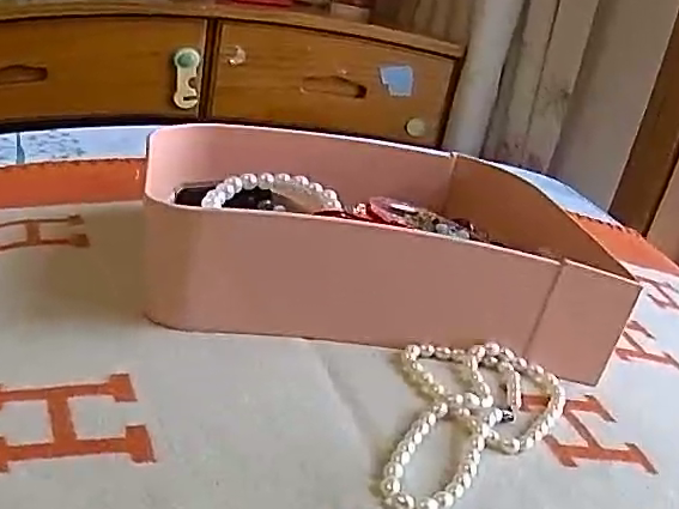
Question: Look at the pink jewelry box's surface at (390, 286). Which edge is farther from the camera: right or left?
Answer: Right.

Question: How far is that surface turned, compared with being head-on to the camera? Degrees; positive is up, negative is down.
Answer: -27

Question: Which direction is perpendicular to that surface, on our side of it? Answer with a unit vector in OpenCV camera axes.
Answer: x=0.17, y=0.39, z=-0.90

